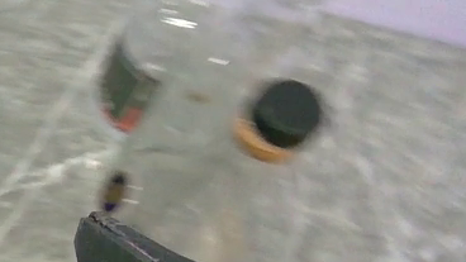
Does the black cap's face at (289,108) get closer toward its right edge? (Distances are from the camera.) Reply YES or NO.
NO
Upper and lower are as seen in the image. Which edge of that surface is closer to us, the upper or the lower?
Lower.
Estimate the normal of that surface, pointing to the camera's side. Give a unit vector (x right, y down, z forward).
[0.44, -0.43, -0.79]
